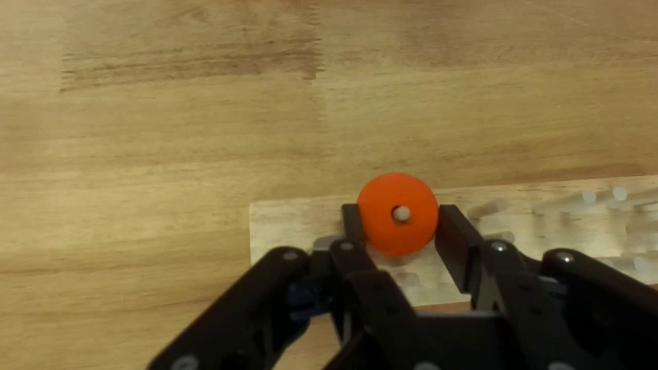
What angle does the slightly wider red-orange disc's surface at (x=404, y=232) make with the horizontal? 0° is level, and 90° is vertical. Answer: 8°.
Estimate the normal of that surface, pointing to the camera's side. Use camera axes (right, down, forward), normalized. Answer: [-0.06, -0.21, -0.98]
